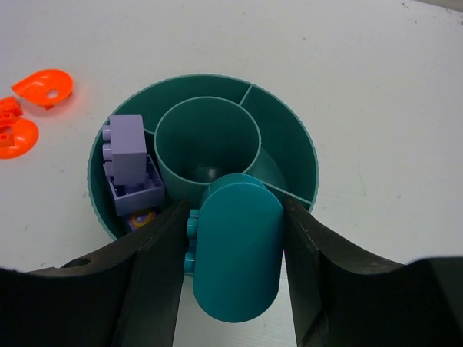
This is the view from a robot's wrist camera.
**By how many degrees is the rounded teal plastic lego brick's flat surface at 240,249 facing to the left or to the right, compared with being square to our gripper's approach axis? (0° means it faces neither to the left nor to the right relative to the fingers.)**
7 degrees right

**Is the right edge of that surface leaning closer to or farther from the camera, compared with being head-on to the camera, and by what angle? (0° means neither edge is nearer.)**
4 degrees farther

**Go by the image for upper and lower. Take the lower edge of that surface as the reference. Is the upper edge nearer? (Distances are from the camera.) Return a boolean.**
true

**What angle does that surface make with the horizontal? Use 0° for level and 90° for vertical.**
36 degrees

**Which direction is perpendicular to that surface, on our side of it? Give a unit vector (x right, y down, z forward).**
x=0.04, y=0.15, z=-0.99

